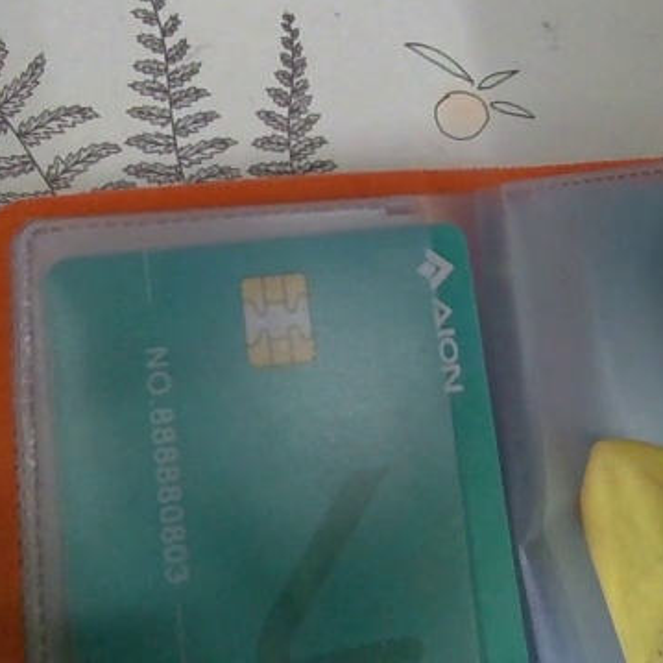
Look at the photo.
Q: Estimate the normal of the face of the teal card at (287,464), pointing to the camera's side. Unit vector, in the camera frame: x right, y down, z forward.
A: [0.20, 0.00, -0.98]
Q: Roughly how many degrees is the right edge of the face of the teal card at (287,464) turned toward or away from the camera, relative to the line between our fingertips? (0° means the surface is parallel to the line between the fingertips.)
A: 7 deg away from the camera.
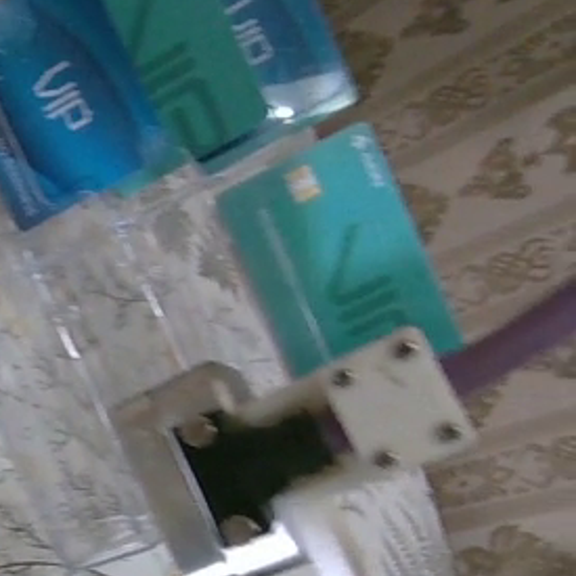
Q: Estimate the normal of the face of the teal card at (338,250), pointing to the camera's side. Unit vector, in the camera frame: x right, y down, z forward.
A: [0.29, -0.11, -0.95]
